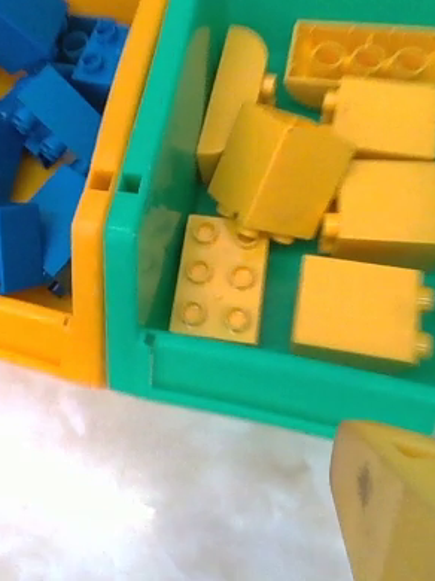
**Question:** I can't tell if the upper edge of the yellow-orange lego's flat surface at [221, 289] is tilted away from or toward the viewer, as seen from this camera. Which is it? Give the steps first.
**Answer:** Normal (right, down, forward): [-0.07, -0.24, -0.97]
Result: Away

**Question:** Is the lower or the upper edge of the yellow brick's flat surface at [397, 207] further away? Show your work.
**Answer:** Normal (right, down, forward): [-0.03, -0.30, -0.95]
Result: Upper

